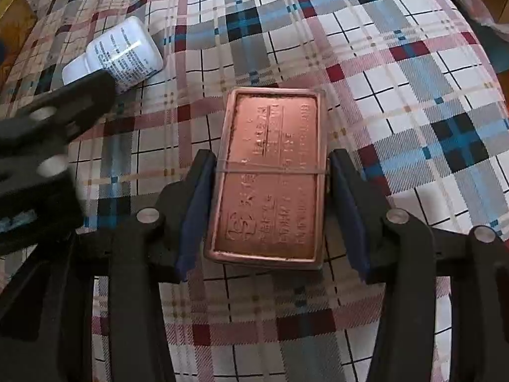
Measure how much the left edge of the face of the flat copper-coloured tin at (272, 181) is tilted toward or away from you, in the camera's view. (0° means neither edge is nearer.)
Away by 5 degrees
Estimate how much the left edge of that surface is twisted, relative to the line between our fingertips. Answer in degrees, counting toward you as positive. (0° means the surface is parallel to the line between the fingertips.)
-6
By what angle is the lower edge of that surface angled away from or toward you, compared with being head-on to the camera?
Toward by 15 degrees
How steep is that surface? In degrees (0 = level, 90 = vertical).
7 degrees
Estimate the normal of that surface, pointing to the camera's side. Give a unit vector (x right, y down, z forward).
[-0.14, -0.23, -0.96]
